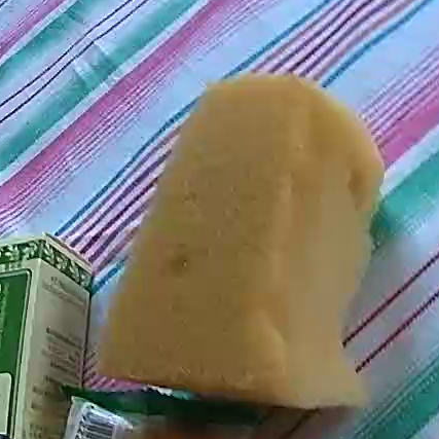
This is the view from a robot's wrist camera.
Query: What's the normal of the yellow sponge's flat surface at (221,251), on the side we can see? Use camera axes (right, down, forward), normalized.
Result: (-0.61, -0.37, -0.71)
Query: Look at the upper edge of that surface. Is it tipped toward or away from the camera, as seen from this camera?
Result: away
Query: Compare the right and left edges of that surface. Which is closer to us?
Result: right
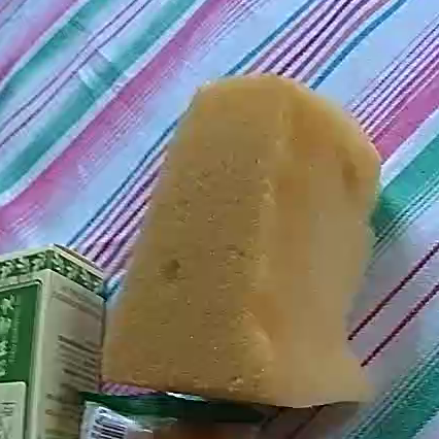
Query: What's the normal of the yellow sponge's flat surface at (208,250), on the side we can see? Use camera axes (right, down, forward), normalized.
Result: (-0.68, -0.31, -0.66)
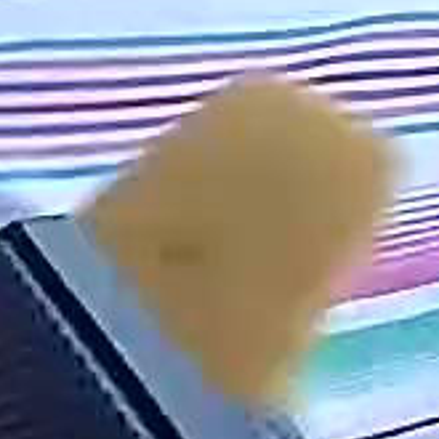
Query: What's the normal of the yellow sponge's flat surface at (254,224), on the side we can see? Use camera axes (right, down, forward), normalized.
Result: (0.25, -0.64, -0.72)
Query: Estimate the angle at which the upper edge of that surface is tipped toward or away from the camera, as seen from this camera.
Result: away by 42 deg
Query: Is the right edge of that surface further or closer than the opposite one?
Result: further
